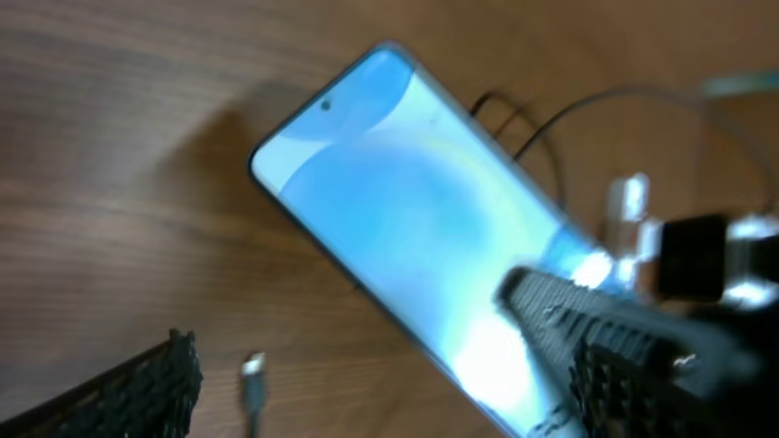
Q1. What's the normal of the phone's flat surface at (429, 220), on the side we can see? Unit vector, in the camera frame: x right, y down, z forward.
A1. (0.20, -0.11, -0.97)

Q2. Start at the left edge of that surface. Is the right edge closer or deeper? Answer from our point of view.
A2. Deeper

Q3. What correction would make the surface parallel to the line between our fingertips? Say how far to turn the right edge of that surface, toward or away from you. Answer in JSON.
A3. {"turn": "toward", "degrees": 12}

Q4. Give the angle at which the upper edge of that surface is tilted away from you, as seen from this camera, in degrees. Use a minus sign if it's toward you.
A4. 7

